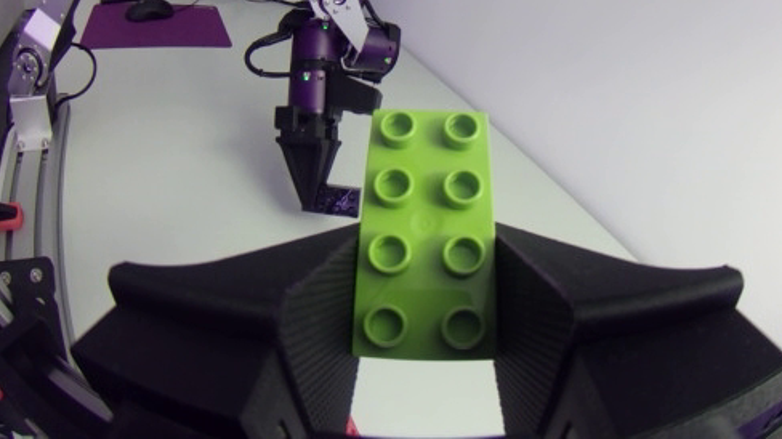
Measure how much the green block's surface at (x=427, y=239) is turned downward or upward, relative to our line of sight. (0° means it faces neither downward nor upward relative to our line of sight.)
11 deg upward
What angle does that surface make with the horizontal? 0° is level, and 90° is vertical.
39 deg
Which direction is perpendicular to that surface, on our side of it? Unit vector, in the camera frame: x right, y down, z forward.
[-0.11, -0.24, -0.97]
